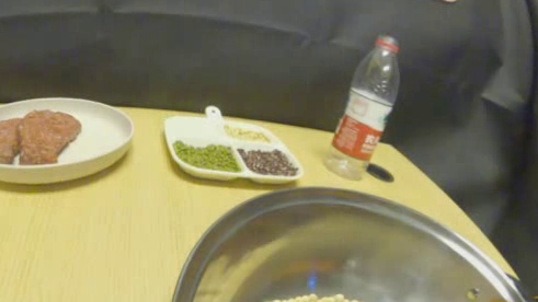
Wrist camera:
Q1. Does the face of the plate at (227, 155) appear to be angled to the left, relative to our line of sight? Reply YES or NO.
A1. NO

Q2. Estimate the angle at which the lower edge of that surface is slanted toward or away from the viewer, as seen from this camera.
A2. 62 degrees toward the viewer

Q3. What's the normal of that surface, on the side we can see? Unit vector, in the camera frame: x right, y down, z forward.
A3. x=0.27, y=-0.87, z=-0.41

